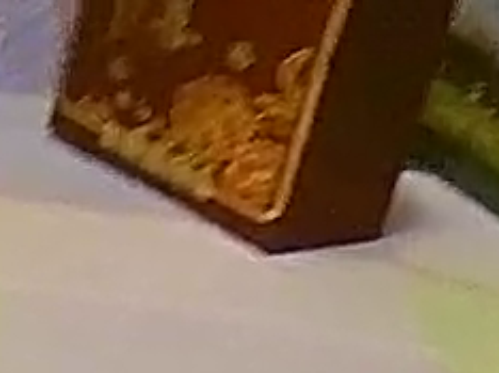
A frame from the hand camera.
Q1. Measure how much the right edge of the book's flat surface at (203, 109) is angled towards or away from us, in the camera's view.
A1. 40 deg towards

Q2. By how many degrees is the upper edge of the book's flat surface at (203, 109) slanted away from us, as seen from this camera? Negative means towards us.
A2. -6

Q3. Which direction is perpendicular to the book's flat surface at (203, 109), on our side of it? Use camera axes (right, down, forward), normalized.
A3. [-0.63, 0.11, -0.77]

